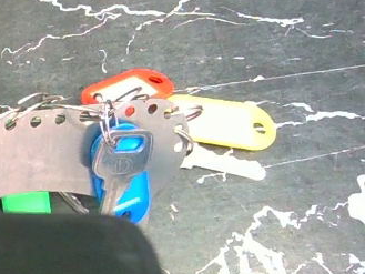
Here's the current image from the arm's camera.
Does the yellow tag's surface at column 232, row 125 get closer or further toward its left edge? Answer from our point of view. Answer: Closer
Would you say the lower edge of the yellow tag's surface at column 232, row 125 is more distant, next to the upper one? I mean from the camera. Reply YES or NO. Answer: NO
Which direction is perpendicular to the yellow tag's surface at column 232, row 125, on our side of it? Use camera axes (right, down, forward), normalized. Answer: (0.25, -0.34, -0.91)
